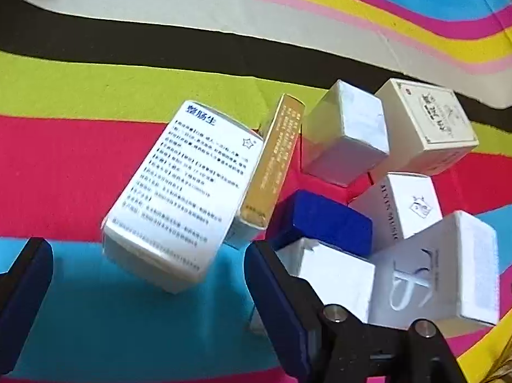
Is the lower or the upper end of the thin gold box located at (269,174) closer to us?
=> Lower
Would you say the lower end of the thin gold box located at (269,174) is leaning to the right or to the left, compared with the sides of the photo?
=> Left
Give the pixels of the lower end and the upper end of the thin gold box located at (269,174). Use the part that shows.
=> (241,250) and (292,96)
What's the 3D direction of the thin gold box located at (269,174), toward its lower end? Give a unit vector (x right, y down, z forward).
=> x=-0.29, y=0.81, z=-0.50
